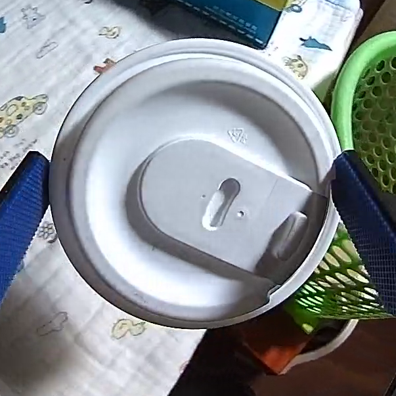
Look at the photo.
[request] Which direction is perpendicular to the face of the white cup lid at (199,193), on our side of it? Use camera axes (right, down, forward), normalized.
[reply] (0.13, 0.19, -0.97)
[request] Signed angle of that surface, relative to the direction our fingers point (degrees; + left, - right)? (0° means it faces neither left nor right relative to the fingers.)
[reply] -6
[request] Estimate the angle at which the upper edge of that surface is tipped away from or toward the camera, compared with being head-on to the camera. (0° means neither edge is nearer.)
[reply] Toward the camera by 10°.
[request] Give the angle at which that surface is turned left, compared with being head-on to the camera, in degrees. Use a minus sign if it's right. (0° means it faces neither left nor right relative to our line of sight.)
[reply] -8
